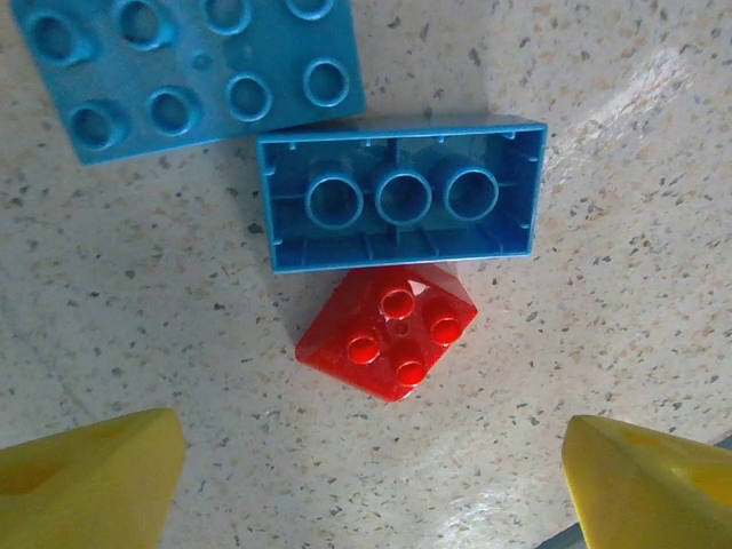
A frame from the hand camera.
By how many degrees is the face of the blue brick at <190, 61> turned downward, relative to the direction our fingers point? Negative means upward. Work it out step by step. Normal (right, down, forward): [0.09, 0.46, -0.88]
Fingers: [0.02, -0.46, 0.89]
Result: 1
